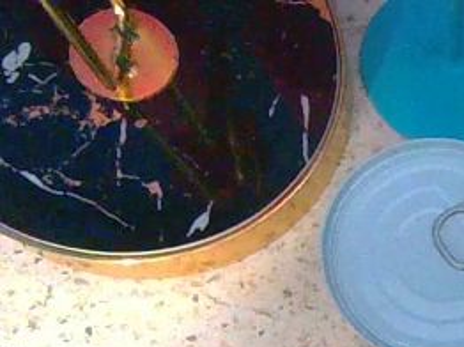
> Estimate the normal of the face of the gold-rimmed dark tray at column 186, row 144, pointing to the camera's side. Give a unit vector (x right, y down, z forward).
[-0.24, -0.41, -0.88]
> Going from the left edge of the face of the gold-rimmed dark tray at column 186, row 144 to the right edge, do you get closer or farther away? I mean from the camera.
Closer
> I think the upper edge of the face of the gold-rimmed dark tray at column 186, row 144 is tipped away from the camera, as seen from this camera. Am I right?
Yes
